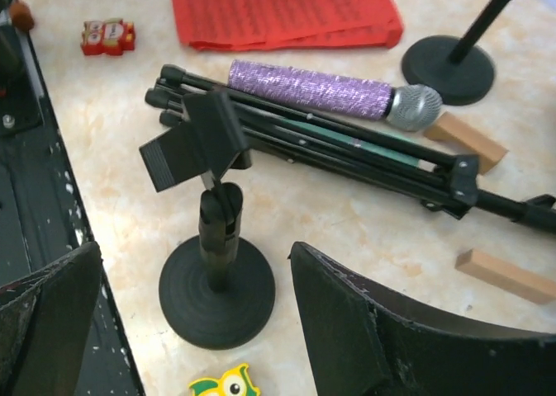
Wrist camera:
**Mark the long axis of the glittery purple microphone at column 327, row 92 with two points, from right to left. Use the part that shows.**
column 438, row 115 and column 229, row 73

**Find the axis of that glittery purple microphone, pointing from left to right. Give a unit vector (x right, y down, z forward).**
(0.97, 0.25, 0.01)

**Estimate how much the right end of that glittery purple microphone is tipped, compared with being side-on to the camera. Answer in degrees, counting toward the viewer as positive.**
-4

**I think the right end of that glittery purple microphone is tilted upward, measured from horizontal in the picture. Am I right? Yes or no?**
no

